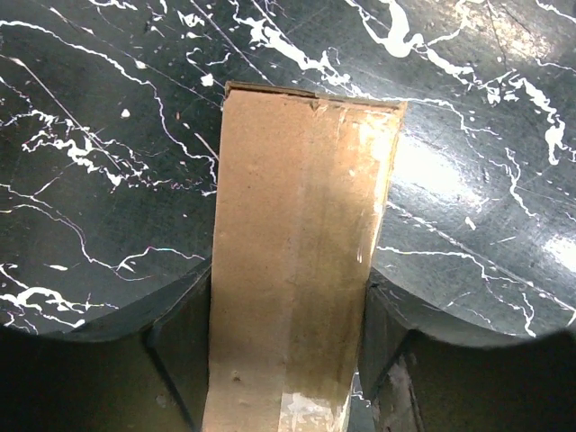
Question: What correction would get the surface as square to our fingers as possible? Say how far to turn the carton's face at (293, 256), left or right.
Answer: turn it 5° right

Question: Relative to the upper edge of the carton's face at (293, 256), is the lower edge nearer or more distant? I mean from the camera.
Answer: more distant

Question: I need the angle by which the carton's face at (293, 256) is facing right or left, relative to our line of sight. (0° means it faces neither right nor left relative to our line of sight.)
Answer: 3° left

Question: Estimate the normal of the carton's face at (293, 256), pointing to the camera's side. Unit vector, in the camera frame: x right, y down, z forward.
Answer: x=-0.06, y=0.18, z=-0.98

